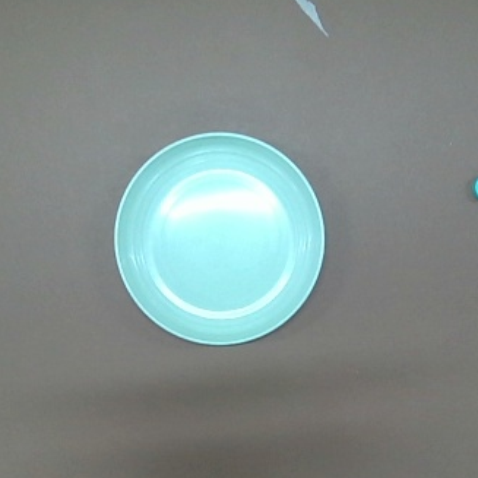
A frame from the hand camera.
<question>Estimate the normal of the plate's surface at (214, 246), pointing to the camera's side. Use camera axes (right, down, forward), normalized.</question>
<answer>x=0.01, y=-0.01, z=-1.00</answer>
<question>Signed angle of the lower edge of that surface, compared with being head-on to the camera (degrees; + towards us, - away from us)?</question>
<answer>0</answer>
